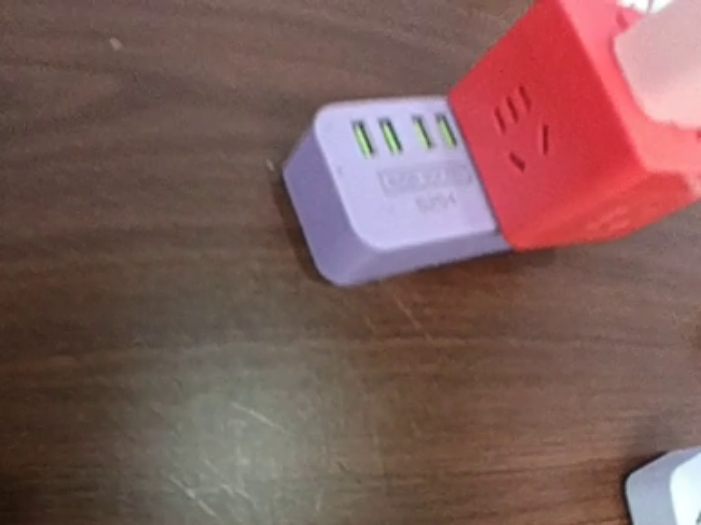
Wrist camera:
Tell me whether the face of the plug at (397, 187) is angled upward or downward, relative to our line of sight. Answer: Up.
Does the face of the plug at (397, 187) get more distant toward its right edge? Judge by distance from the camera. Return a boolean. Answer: True
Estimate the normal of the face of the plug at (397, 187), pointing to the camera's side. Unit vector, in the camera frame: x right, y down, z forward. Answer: [0.35, -0.35, -0.87]
